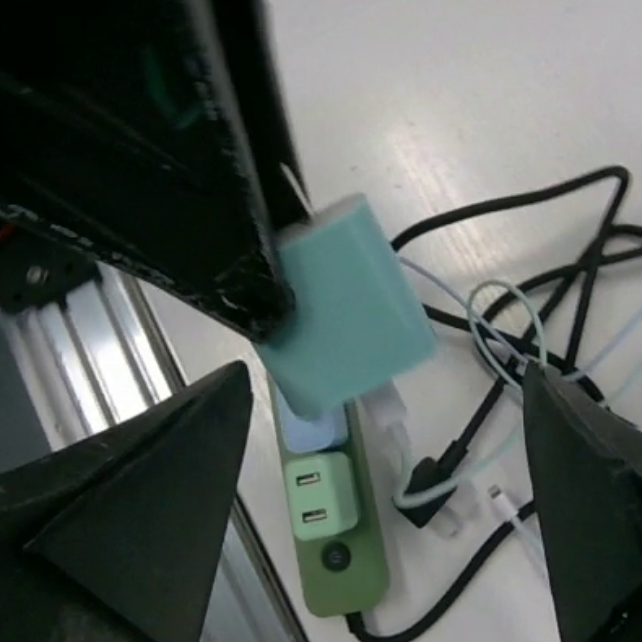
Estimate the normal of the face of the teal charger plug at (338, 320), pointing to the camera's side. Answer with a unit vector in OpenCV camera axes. [-0.04, 0.25, -0.97]
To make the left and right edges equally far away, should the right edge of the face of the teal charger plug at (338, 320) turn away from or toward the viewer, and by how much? turn it away from the viewer by 1°
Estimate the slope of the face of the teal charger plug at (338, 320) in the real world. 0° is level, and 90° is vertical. 27°
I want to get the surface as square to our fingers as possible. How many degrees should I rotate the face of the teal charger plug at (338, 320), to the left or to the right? turn it left by 7°
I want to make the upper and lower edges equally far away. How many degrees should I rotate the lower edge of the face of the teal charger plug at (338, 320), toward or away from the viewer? turn it toward the viewer by 15°
